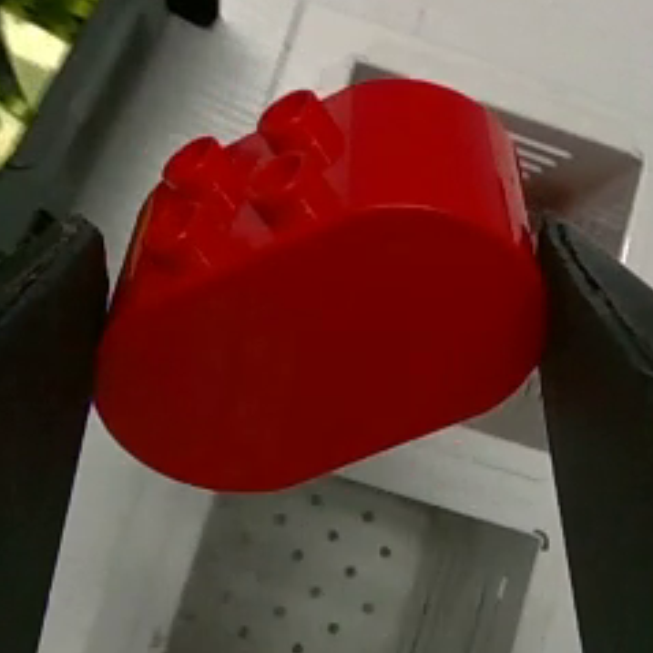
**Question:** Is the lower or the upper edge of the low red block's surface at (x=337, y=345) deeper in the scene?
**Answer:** Lower.

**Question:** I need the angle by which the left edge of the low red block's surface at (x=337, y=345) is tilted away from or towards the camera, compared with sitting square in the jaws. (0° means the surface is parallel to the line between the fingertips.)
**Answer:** Towards by 1 degree.

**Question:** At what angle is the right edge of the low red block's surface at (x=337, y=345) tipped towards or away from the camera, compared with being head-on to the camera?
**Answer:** 0 degrees.

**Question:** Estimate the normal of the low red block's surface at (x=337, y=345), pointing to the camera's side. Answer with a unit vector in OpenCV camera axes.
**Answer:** [-0.01, 0.61, -0.79]

